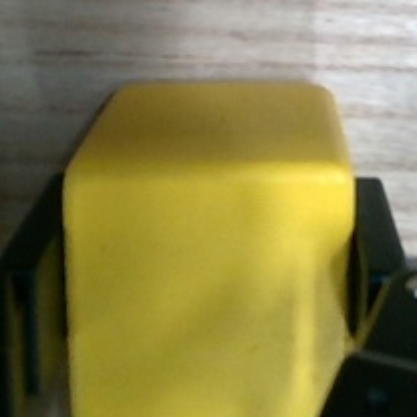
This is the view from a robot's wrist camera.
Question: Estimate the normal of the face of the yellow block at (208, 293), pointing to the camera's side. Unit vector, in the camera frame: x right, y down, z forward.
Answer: [-0.06, 0.38, -0.92]

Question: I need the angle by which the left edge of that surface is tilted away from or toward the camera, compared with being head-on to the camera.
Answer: away from the camera by 4 deg

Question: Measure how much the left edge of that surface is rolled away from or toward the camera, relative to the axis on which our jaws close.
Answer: toward the camera by 1 deg

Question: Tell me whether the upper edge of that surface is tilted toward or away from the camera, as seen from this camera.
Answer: toward the camera

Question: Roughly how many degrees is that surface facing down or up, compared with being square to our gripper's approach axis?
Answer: up by 3 deg

